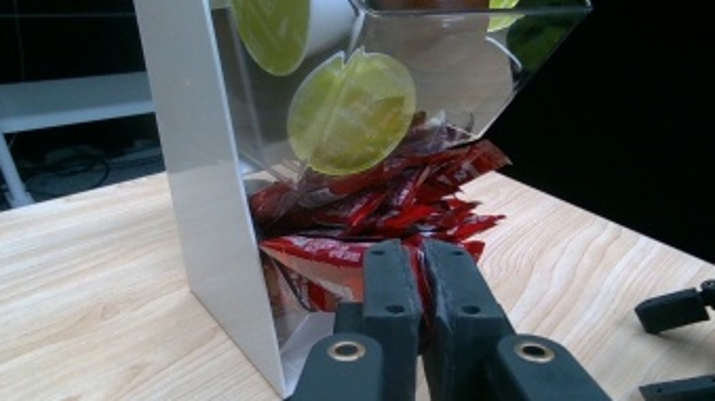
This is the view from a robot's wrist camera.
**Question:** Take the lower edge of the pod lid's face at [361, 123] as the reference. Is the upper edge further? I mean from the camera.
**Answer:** Nope

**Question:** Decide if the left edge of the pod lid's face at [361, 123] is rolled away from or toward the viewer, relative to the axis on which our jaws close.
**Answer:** Toward

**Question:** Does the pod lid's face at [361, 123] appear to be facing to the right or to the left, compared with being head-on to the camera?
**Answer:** Right

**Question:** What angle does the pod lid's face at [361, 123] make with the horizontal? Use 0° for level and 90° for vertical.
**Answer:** 69°

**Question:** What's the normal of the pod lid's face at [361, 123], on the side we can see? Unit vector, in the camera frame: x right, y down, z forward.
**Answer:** (0.48, 0.72, -0.50)

